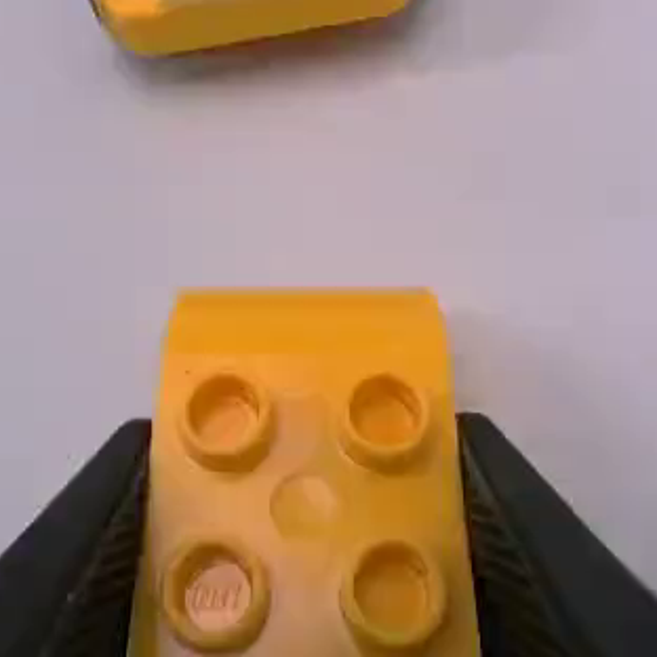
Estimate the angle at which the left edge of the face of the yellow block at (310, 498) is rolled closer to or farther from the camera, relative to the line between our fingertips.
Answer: 1 degree farther
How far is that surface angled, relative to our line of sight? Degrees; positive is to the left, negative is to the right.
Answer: 2
